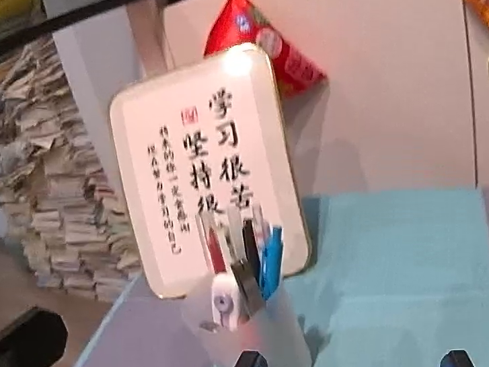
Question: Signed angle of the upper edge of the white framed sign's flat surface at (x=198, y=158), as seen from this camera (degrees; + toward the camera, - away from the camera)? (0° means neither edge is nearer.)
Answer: 0

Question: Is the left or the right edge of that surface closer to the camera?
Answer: the right edge

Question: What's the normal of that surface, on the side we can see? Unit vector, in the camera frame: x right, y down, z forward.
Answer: [-0.25, 0.05, -0.97]

